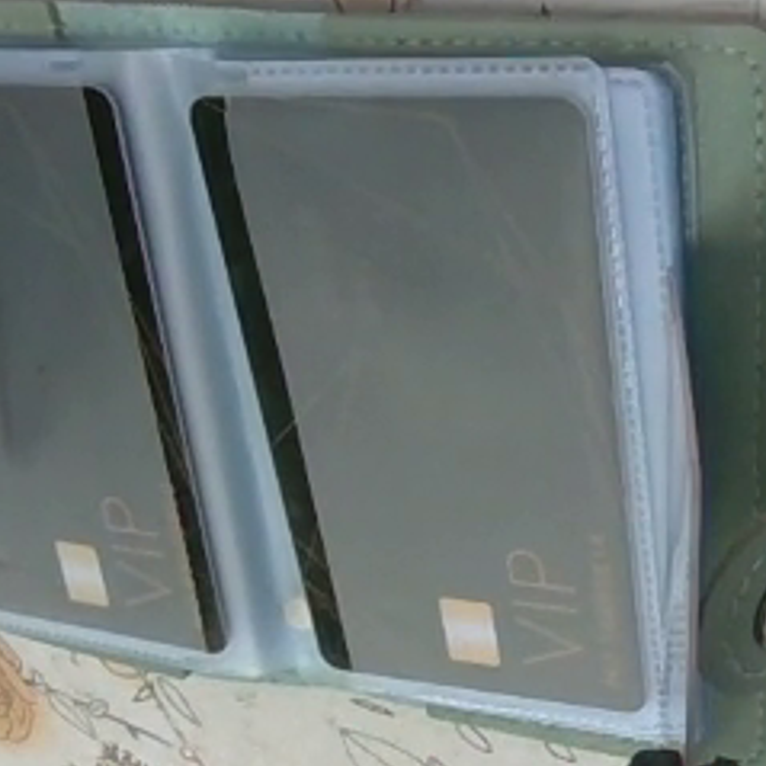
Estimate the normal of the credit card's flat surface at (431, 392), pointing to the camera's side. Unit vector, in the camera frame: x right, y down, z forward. [-0.51, 0.37, -0.78]
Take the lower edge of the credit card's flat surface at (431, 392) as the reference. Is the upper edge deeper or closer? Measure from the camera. closer
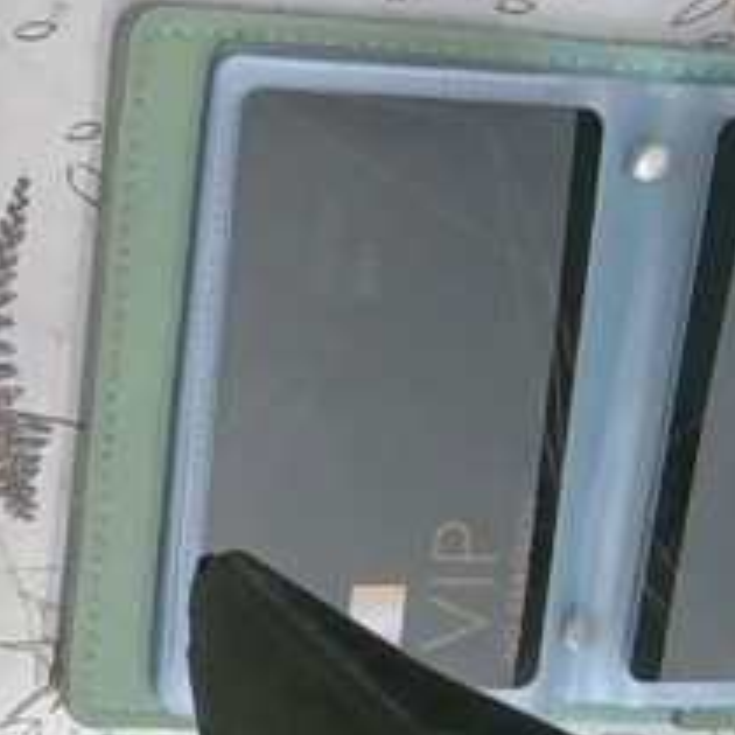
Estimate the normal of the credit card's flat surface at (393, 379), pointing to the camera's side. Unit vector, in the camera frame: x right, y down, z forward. [0.41, 0.15, -0.90]
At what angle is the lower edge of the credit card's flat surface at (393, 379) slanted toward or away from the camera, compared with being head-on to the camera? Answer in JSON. {"direction": "away", "degrees": 10}
